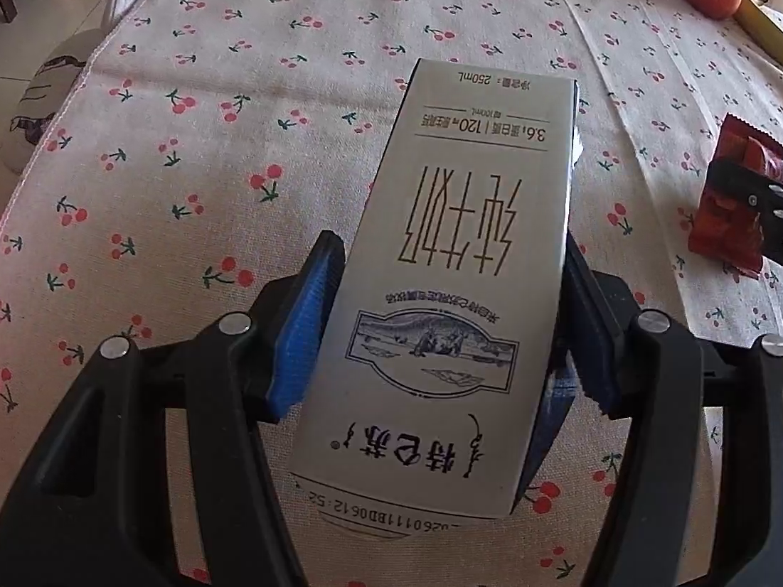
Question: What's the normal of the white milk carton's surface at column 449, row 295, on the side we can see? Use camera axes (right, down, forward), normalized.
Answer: x=-0.13, y=-0.28, z=-0.95

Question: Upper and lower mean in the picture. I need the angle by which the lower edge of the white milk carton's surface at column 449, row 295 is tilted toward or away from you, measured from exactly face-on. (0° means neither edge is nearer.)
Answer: Toward by 16°

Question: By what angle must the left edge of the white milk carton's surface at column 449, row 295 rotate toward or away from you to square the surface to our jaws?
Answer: Turn it toward me by 2°

